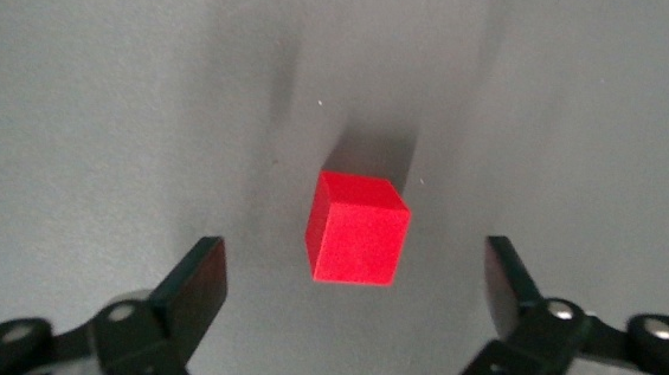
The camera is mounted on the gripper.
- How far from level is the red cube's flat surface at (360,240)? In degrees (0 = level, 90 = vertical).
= 3 degrees
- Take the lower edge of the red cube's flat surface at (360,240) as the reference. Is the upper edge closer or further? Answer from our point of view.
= closer
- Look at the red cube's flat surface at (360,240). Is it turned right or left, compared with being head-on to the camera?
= right
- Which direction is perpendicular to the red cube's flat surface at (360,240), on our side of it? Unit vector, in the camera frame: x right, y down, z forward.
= x=0.16, y=0.34, z=-0.93
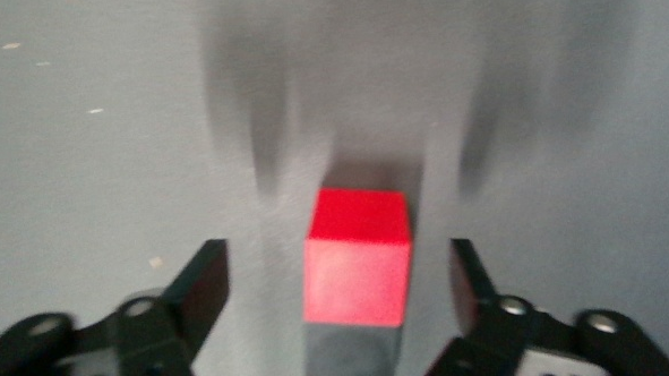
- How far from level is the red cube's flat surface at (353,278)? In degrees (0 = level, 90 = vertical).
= 2 degrees
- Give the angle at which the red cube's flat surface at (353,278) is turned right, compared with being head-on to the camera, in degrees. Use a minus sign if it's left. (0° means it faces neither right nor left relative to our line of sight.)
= -2
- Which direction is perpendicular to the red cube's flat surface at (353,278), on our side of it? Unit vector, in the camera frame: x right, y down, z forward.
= x=-0.07, y=0.42, z=-0.90
